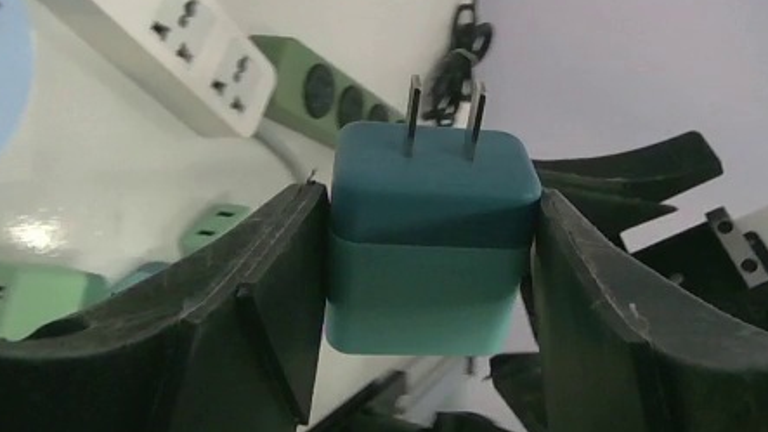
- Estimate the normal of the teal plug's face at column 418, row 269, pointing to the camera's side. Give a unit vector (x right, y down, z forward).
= [0.02, 0.60, -0.80]
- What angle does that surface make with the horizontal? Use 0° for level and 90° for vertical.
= 63°.
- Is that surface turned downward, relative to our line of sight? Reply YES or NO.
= YES
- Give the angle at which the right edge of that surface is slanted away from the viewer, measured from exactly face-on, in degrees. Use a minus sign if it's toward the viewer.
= 5
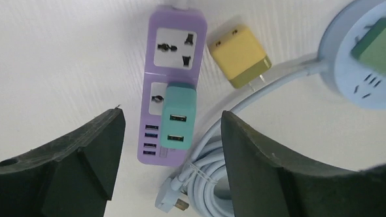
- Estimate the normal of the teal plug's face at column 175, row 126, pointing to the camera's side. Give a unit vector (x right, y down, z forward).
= [0.05, 0.45, -0.89]
